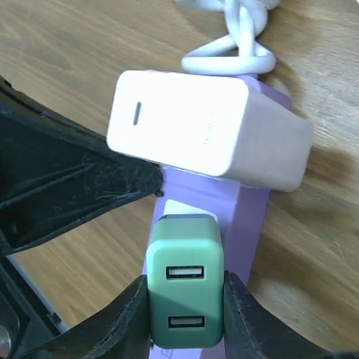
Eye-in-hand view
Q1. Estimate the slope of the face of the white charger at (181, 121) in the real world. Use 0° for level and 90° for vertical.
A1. 1 degree

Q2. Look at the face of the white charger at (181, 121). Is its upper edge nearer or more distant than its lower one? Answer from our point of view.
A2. More distant

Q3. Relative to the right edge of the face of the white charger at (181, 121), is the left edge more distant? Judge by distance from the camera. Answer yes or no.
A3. Yes

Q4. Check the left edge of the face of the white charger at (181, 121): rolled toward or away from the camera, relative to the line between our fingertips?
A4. Away from the camera

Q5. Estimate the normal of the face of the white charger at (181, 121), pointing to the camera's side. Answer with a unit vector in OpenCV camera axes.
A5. x=-0.63, y=-0.10, z=-0.77

